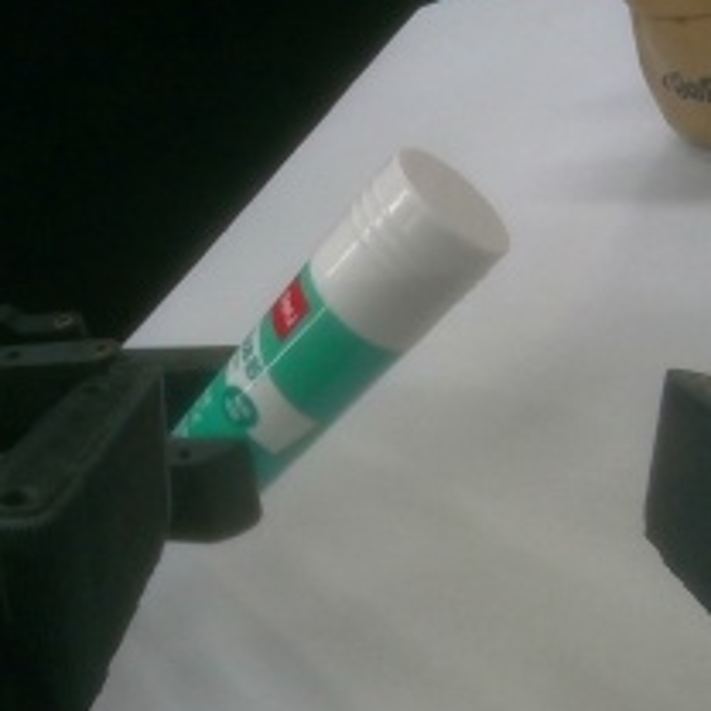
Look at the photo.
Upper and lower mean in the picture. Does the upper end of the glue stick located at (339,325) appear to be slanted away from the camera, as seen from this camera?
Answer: No.
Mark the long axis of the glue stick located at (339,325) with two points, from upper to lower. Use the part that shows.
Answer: (466,182) and (213,466)
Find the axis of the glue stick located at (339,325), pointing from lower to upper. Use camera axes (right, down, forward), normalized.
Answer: [0.61, -0.66, -0.43]
